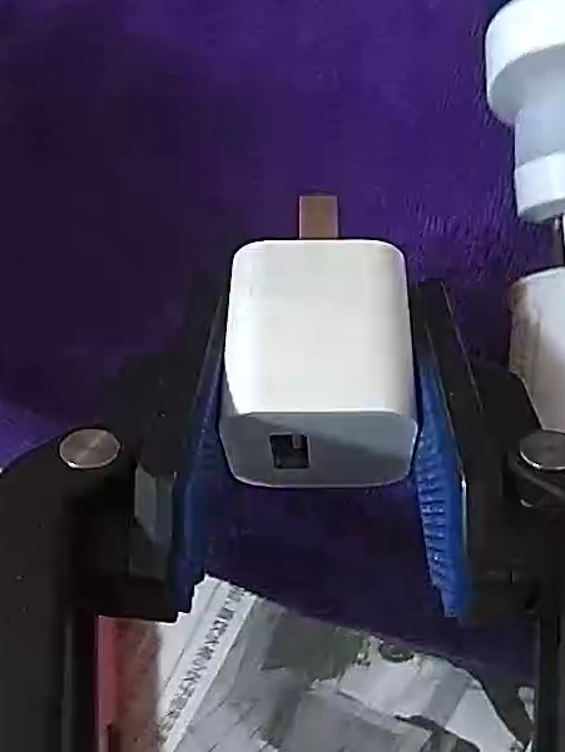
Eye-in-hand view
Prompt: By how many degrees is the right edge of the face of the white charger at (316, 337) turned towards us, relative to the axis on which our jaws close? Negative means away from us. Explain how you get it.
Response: Normal (right, down, forward): x=-0.13, y=-0.33, z=-0.93
Line between the fingertips: x=1.00, y=0.01, z=-0.05
Result: 5

